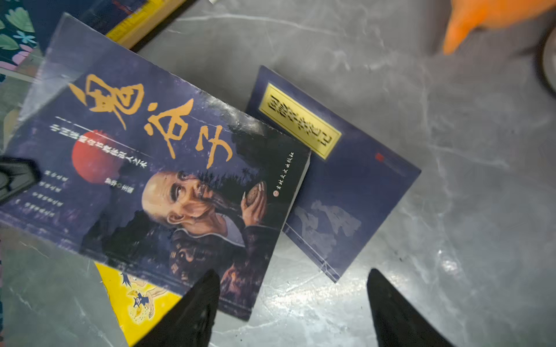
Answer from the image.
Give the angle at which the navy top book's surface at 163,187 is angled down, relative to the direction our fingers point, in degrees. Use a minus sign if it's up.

-28

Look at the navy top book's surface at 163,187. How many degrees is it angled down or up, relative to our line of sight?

4° down

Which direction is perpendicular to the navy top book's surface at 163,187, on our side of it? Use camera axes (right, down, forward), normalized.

(0.06, 0.00, -1.00)

